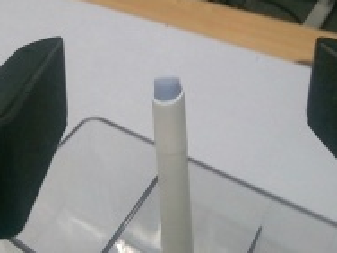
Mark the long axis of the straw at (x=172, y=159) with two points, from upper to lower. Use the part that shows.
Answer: (x=167, y=77) and (x=178, y=252)
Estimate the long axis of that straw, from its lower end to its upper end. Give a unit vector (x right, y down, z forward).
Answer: x=-0.06, y=-0.92, z=-0.39
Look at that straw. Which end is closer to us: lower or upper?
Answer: the upper end
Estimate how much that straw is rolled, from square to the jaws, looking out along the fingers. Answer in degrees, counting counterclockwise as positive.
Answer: 5
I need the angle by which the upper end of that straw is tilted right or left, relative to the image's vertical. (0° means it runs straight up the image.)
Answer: 4° left
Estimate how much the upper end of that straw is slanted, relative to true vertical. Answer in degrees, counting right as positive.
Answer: -2
